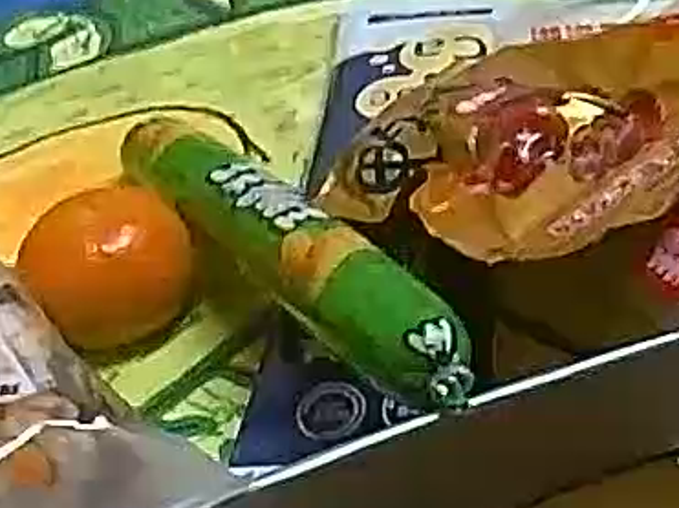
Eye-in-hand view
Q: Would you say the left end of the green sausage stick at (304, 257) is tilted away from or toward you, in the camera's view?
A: away
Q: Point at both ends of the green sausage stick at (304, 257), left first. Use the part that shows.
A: (140, 119) and (462, 404)
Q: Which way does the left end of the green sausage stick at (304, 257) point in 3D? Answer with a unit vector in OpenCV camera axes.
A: (-0.39, -0.36, 0.85)
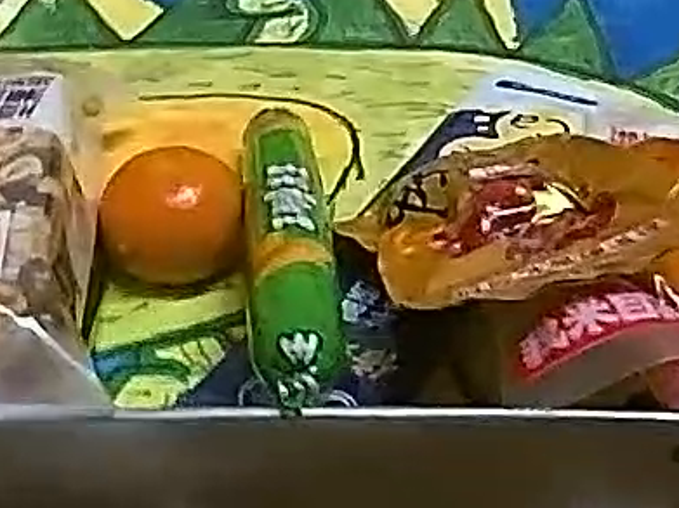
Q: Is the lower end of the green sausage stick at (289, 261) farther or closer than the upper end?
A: closer
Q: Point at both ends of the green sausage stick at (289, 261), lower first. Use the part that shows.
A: (302, 411) and (273, 111)
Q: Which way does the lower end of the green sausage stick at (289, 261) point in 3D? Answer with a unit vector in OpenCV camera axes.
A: (0.07, 0.46, -0.89)
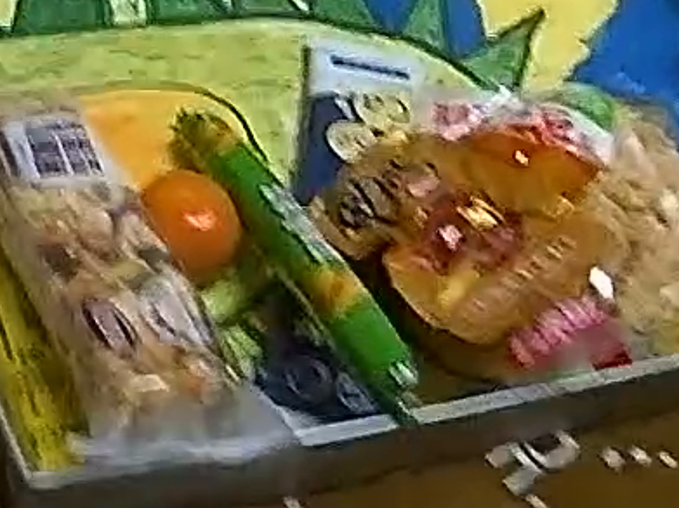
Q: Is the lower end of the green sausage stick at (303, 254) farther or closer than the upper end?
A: closer
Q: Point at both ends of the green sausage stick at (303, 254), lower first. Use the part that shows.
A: (413, 404) and (185, 109)
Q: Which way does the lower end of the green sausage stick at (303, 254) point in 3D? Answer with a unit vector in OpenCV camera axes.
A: (0.48, 0.56, -0.68)
